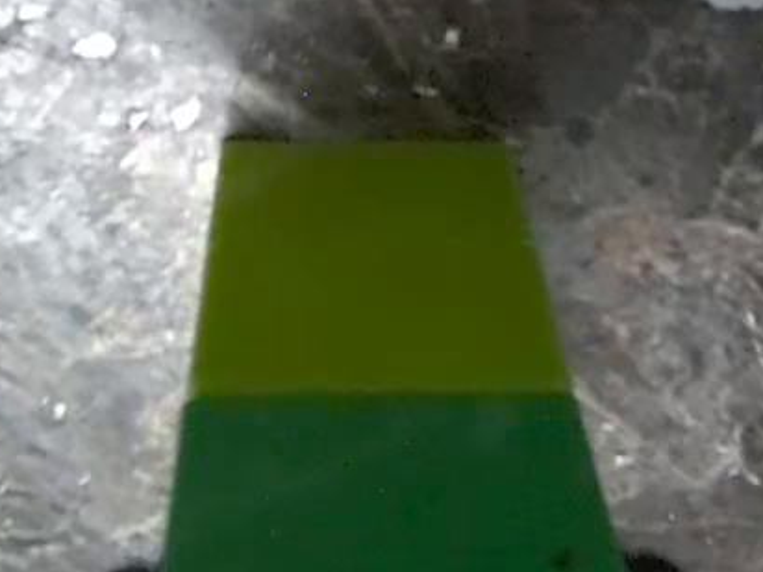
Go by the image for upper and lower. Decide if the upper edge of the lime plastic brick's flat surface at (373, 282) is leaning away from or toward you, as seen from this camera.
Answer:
away
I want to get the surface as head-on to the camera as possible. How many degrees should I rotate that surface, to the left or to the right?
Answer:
turn it left by 1°
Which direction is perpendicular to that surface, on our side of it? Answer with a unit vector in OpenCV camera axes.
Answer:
[0.01, -0.81, -0.58]
